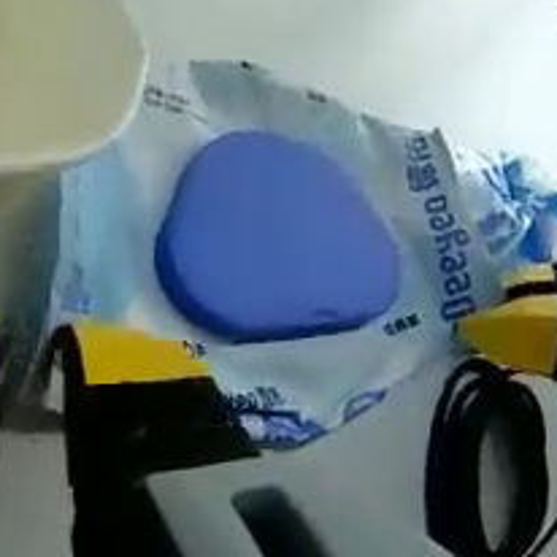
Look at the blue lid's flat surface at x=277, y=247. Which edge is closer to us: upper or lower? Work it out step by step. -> Normal (right, down, forward): [0.67, -0.29, -0.69]
Result: lower
